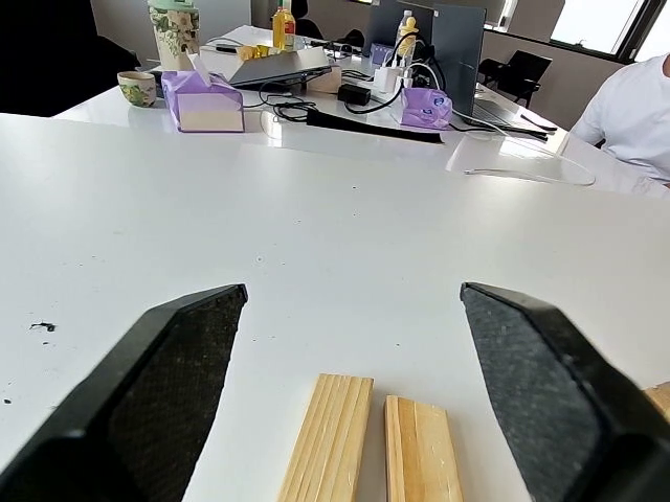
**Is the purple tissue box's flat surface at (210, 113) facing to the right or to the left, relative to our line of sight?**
right

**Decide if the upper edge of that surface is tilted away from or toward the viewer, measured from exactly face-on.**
toward

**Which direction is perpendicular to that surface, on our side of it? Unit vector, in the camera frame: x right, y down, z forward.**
(0.44, 0.50, -0.74)

